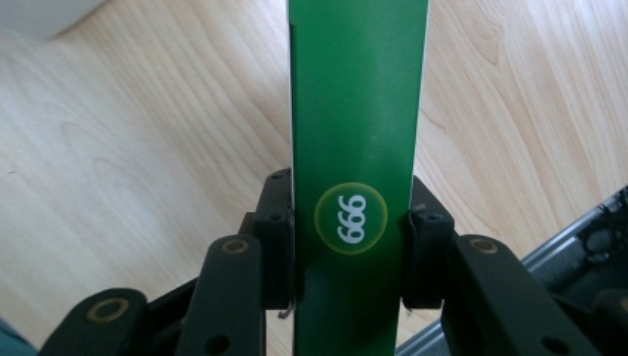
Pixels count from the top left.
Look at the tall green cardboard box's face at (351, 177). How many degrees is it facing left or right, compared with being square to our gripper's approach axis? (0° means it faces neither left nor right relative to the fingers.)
0°.

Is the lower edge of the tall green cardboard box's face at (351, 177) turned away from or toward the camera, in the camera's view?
Away.

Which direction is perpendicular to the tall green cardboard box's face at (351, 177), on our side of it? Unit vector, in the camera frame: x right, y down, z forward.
(0.00, 0.24, -0.97)

